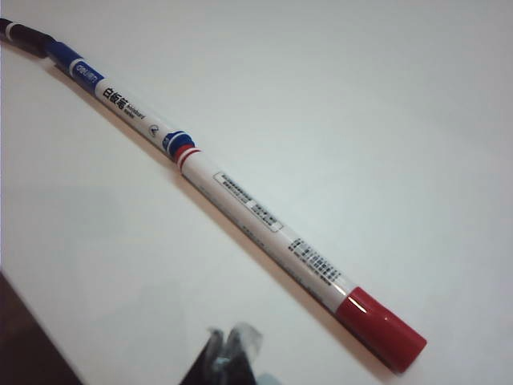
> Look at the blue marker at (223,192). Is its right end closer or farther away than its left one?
closer
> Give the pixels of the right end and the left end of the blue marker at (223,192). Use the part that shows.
(415,359) and (10,7)
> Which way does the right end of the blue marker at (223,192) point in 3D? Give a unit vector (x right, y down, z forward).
x=0.69, y=0.57, z=-0.45
